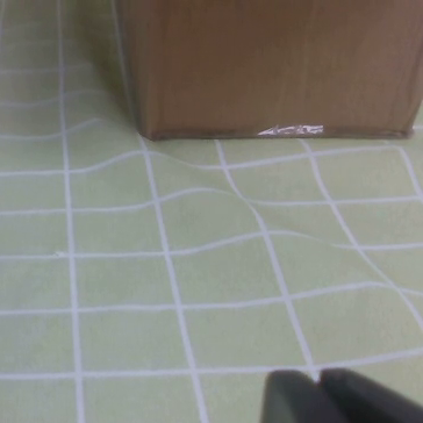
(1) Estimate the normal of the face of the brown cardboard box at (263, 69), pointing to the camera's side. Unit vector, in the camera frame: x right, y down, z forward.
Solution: x=0.10, y=0.57, z=-0.81
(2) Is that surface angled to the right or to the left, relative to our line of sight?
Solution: Right
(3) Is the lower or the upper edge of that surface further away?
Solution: Lower
